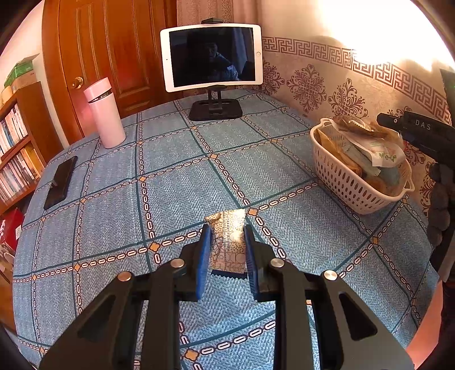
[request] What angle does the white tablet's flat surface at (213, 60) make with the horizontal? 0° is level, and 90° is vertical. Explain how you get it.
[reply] Normal (right, down, forward): x=0.18, y=0.57, z=-0.80
Up: x=-0.03, y=-0.70, z=-0.72
Result: 80 deg
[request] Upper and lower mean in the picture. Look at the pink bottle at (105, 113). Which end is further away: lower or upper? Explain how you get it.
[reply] Ends: lower (116, 146); upper (97, 81)
Axis, upper to lower (right, down, forward): x=-0.02, y=0.71, z=0.70
Result: Lower
